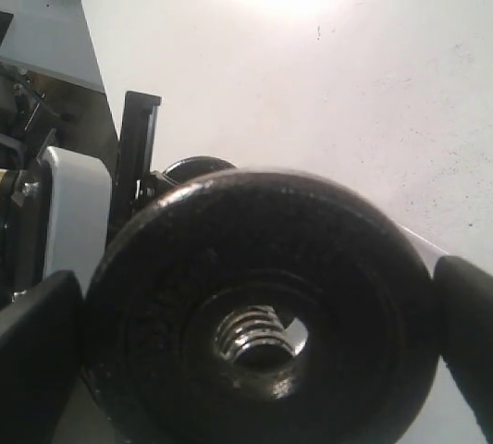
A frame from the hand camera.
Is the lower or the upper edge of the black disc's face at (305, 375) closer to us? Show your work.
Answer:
Normal (right, down, forward): x=0.01, y=0.18, z=-0.98
Result: Upper.
